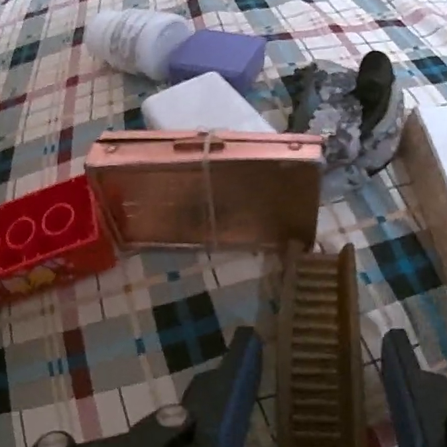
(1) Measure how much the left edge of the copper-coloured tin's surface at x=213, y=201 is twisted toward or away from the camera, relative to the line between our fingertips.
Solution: 4 degrees toward
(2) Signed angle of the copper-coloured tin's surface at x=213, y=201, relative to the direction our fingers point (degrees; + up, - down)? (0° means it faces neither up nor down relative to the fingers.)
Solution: -34
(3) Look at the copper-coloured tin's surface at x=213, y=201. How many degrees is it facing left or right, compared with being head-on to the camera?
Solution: 8 degrees left
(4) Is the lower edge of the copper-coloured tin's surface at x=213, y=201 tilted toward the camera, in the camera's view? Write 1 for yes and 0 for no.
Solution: 0
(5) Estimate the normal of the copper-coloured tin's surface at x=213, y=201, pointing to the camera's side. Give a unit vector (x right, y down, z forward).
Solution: [-0.08, 0.73, -0.68]
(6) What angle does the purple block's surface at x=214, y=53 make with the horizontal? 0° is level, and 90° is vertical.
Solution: 2 degrees
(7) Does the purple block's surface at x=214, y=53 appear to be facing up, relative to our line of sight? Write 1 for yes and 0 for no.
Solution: 1
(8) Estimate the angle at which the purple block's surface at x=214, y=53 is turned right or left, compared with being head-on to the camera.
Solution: 6 degrees left
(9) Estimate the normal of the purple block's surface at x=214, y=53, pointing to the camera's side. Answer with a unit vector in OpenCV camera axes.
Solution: [-0.07, -0.53, -0.84]
